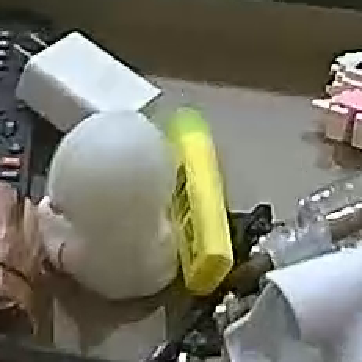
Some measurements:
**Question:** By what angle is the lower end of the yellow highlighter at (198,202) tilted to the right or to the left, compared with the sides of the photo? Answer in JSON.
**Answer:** {"direction": "right", "degrees": 6}

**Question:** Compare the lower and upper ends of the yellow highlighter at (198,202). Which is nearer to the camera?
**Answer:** The lower end

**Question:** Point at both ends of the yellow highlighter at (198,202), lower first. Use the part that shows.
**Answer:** (208,295) and (189,109)

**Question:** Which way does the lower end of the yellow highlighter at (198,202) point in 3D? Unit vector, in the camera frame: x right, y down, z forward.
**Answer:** (0.06, 0.68, -0.74)

